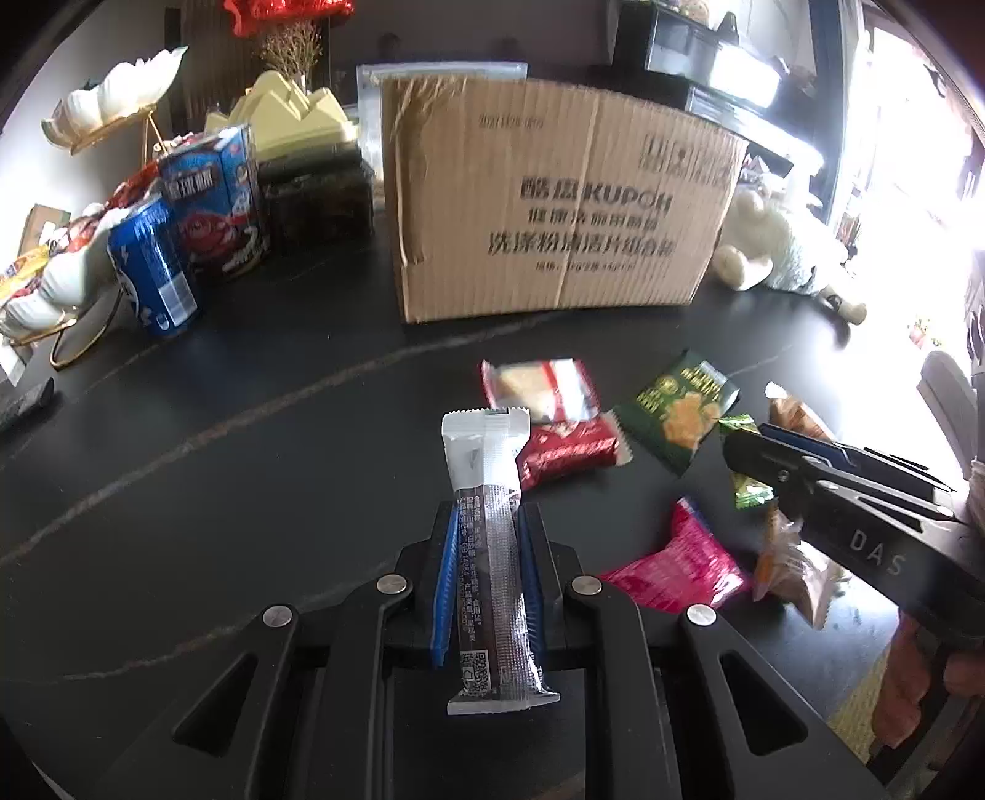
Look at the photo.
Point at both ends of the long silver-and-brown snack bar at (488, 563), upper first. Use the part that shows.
(476, 408) and (501, 714)
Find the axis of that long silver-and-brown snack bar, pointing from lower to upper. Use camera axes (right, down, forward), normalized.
[-0.08, -0.79, 0.60]
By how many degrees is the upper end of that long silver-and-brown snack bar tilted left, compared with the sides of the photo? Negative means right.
5
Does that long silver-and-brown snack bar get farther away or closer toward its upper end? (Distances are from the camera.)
Farther away.
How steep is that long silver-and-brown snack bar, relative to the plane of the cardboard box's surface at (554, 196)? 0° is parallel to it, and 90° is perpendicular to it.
80 degrees.
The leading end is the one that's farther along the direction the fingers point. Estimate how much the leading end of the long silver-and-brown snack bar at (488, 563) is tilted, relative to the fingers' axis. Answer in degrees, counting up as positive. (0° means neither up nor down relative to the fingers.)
40
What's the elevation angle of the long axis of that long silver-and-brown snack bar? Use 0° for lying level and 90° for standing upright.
3 degrees.
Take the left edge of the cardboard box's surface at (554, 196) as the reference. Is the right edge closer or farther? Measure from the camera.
Farther.
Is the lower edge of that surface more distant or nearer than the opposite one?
More distant.
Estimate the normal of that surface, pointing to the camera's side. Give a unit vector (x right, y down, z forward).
[0.25, 0.74, -0.62]
